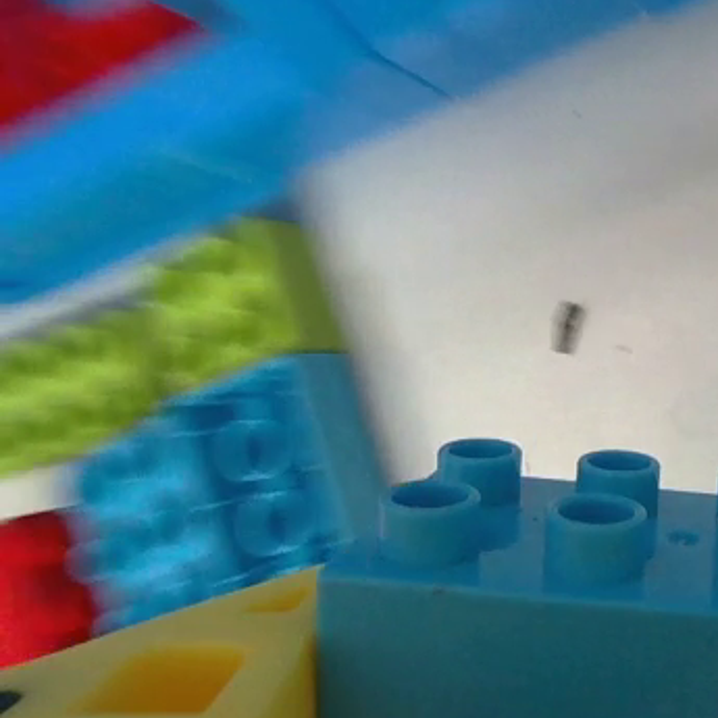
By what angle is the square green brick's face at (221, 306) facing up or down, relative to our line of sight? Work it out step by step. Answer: Normal (right, down, forward): [-0.57, 0.06, -0.82]
Result: 0 degrees
